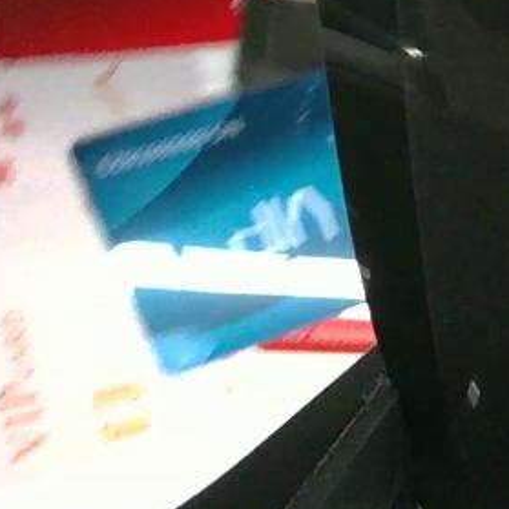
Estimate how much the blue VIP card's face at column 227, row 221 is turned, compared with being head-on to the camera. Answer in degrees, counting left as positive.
6

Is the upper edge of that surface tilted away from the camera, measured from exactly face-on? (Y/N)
N

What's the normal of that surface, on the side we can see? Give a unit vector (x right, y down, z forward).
(-0.07, 0.32, -0.95)

